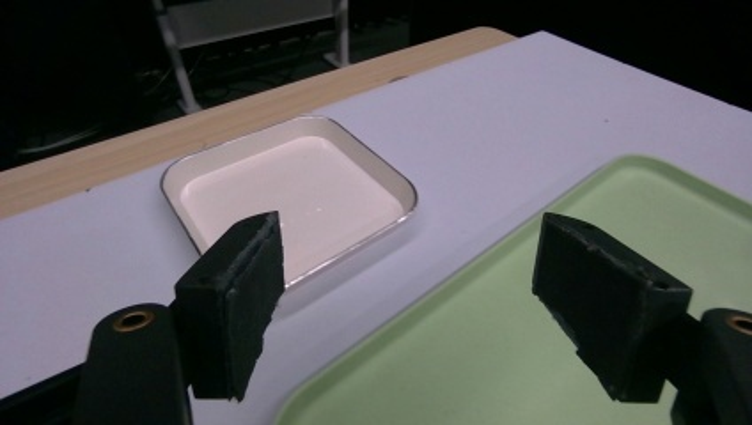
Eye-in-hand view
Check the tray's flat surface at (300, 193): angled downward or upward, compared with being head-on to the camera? Upward
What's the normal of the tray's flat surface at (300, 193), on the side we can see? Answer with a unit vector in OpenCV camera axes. (0.04, -0.68, -0.73)
